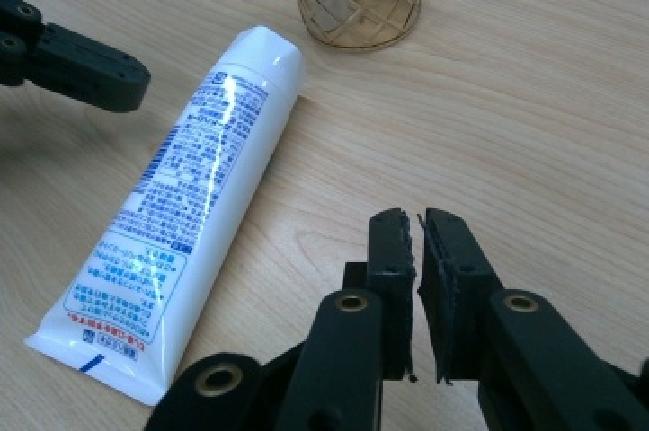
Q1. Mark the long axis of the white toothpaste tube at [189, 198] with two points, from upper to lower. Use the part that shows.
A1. [281, 37] and [81, 389]

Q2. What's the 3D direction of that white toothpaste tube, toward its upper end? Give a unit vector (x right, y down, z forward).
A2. [0.39, -0.89, 0.25]

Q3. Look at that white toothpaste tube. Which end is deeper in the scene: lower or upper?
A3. The upper end

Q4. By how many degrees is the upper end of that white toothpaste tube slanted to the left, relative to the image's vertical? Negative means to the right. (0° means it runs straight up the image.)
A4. -30

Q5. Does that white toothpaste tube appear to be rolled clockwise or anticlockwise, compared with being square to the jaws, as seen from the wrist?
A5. Clockwise

